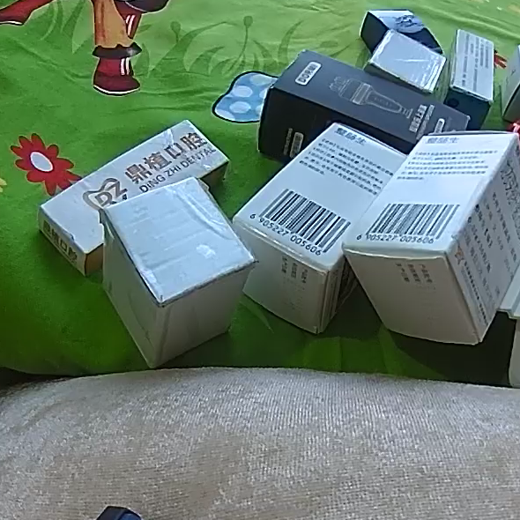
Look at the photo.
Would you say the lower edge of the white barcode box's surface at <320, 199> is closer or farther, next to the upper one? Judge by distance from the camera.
Closer
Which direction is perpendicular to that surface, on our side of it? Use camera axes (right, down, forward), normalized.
[0.02, -0.58, -0.82]
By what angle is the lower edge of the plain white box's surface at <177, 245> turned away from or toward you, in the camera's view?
37° toward me
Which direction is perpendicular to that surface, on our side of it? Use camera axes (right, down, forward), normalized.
[0.20, -0.58, -0.79]
